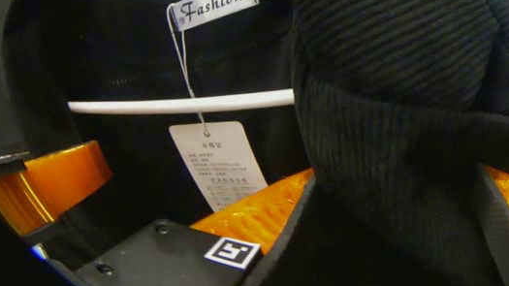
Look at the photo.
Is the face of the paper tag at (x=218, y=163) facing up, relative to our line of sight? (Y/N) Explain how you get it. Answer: Normal (right, down, forward): x=-0.33, y=0.46, z=-0.82
Result: N
